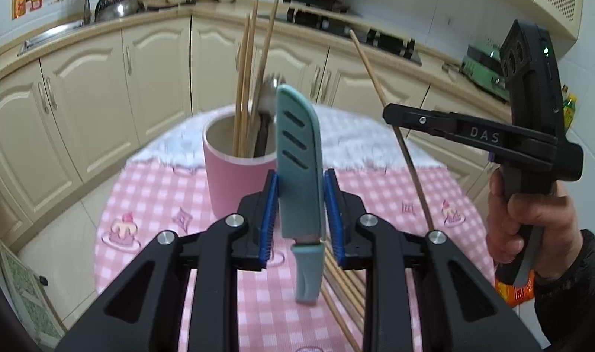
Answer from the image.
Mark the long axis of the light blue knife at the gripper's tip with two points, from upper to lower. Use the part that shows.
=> <291, 83> and <313, 302>
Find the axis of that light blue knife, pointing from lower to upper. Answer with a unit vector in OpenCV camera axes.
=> x=-0.09, y=-0.93, z=-0.37
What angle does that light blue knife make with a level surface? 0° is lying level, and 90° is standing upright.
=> 60 deg
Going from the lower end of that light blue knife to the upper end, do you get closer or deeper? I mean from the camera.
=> Closer
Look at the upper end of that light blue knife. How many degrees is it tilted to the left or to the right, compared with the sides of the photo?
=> 6 deg left
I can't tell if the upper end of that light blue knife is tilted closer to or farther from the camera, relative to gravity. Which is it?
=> Farther
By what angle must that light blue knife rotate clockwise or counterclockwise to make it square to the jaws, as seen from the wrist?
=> Turn it 6 deg CW
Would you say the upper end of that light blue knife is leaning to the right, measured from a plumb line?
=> No
